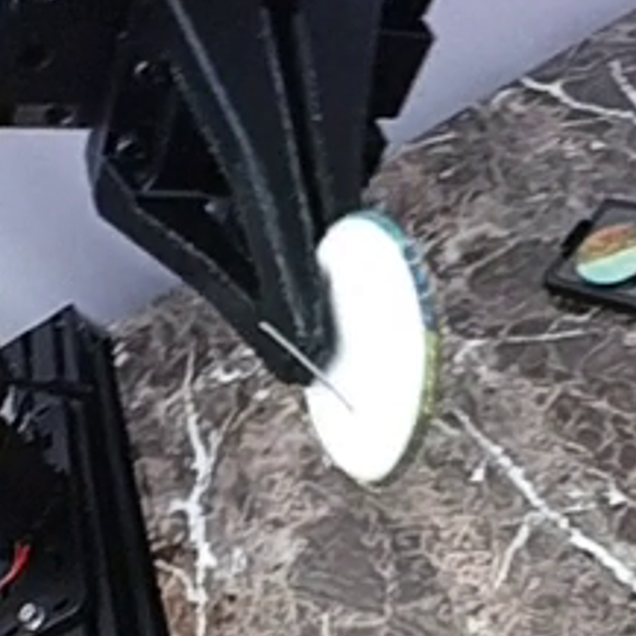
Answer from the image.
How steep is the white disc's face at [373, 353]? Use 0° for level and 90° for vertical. 49°
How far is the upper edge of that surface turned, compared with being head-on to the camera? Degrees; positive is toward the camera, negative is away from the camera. 5
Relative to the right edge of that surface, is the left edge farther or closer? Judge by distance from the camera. Farther
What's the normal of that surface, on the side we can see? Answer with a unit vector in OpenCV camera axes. (-0.87, 0.03, -0.49)
